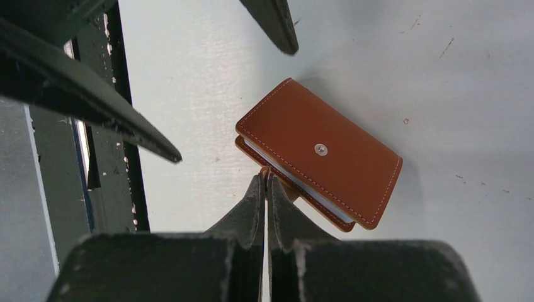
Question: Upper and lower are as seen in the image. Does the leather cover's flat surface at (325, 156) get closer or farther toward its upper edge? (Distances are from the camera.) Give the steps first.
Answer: Normal (right, down, forward): [0.23, -0.51, -0.83]
Result: farther

